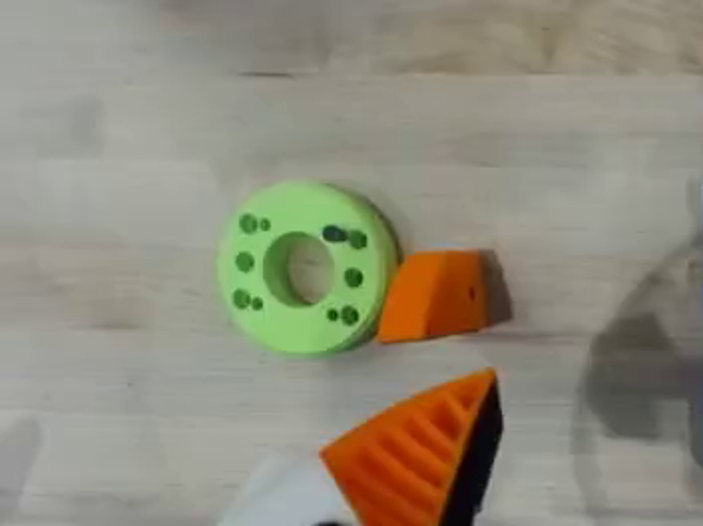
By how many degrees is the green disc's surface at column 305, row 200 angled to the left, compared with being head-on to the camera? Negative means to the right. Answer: 30
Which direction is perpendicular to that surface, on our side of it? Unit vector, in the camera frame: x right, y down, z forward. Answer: (-0.45, -0.02, -0.89)
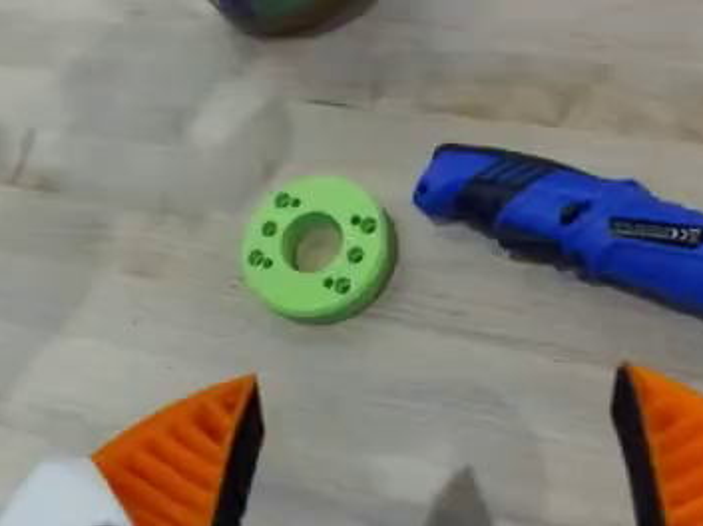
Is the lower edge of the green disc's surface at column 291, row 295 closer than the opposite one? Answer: Yes.
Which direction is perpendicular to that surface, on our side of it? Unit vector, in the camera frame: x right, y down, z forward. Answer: (-0.29, -0.37, -0.88)
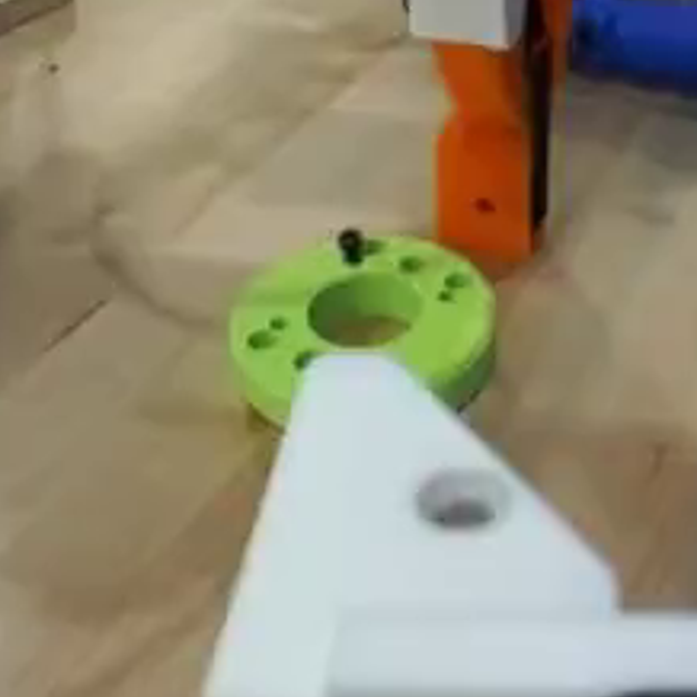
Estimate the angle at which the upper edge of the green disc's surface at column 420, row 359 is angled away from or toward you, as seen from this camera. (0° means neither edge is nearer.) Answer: 46° away from me.
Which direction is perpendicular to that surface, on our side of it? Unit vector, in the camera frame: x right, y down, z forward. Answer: (-0.10, -0.73, -0.68)
